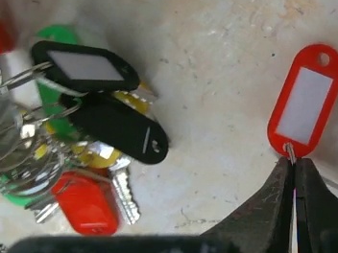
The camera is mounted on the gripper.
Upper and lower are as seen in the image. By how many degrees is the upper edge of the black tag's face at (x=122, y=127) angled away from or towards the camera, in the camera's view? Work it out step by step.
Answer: Normal (right, down, forward): [0.66, -0.22, -0.71]
Result: away by 16°
